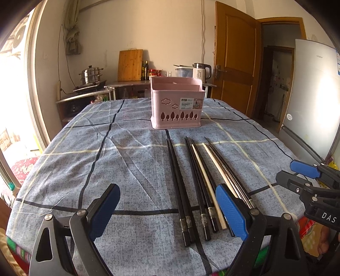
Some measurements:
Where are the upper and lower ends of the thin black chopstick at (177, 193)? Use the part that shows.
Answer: (167, 140) and (187, 246)
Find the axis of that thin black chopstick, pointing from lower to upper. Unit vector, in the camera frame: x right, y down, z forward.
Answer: x=-0.12, y=-0.50, z=0.86
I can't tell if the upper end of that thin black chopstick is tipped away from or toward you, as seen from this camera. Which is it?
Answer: away
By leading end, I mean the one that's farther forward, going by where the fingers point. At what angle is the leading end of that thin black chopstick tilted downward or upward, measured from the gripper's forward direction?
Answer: 19° up
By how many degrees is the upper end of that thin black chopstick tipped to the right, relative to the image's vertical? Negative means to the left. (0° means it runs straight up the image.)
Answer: -11
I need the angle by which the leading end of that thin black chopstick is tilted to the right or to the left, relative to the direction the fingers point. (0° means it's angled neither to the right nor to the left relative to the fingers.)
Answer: 6° left
